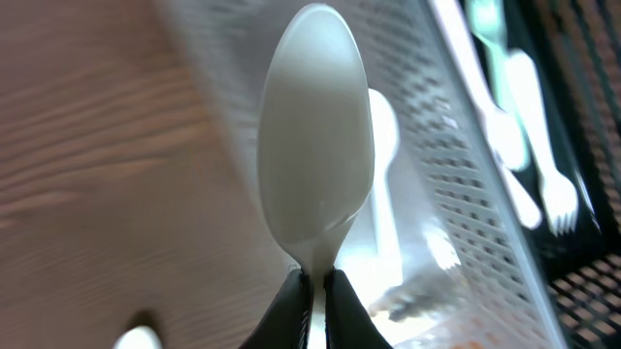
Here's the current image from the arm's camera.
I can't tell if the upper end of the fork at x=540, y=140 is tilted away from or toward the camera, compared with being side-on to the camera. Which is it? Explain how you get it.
Ends: upper x=512, y=50; lower x=569, y=233
Axis, lower to upper (right, down, forward): (-0.37, -0.92, -0.10)
Result: toward the camera
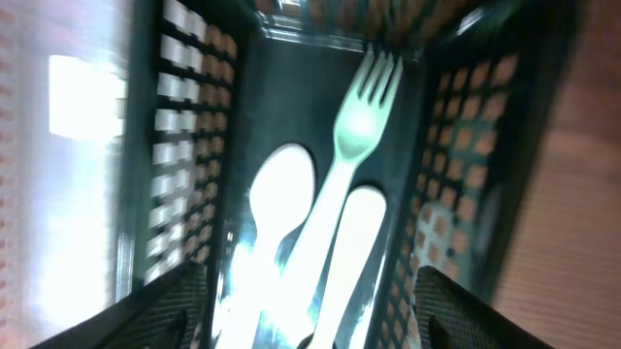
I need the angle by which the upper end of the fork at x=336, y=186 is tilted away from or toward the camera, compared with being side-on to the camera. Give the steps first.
Ends: upper x=388, y=53; lower x=282, y=320
Axis, lower to upper (right, down, forward): (0.35, -0.92, -0.18)
Result: 13° toward the camera
